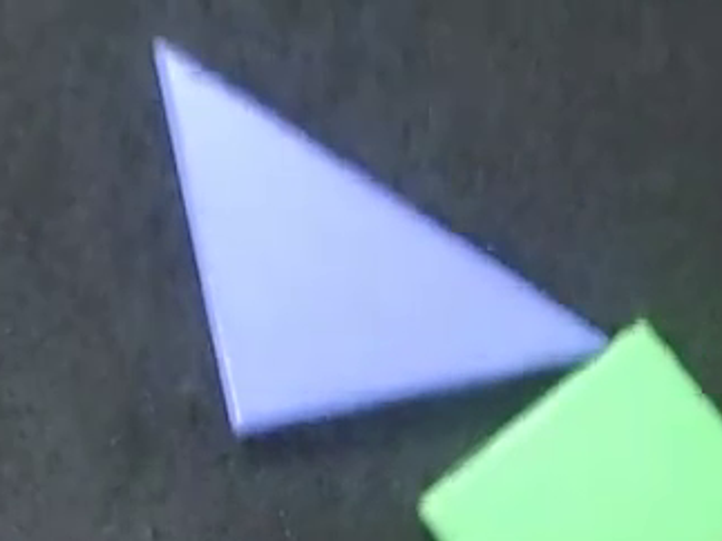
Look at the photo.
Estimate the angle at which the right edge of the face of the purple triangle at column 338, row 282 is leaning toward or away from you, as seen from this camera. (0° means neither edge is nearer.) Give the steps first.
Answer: Normal (right, down, forward): x=0.07, y=-0.18, z=-0.98
Result: 3° away
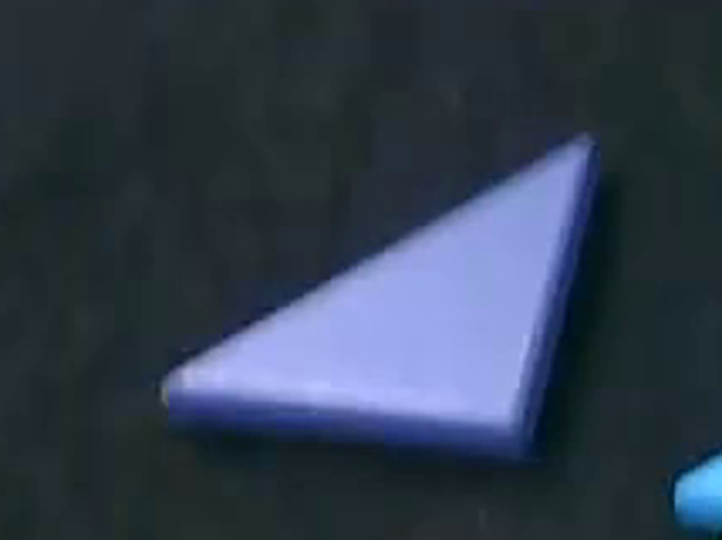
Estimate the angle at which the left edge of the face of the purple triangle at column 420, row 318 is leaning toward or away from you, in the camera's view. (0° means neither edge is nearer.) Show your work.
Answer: Normal (right, down, forward): x=-0.25, y=-0.55, z=-0.80
Result: 15° away
